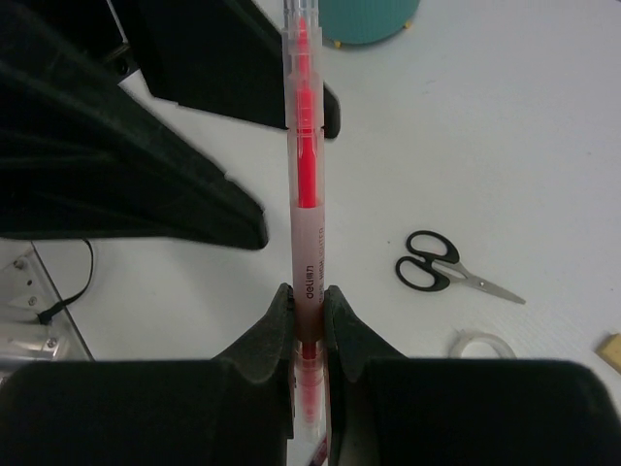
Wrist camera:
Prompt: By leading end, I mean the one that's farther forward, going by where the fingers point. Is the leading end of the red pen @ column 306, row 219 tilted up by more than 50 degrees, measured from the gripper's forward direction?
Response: Yes.

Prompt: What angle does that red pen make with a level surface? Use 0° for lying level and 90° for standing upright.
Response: 42 degrees.

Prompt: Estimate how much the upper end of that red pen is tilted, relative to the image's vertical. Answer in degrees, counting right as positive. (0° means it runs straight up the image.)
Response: -1

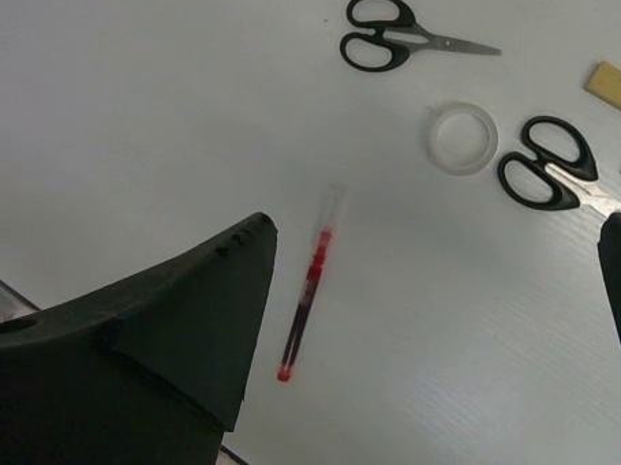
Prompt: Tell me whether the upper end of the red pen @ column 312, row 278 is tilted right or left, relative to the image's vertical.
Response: Right.

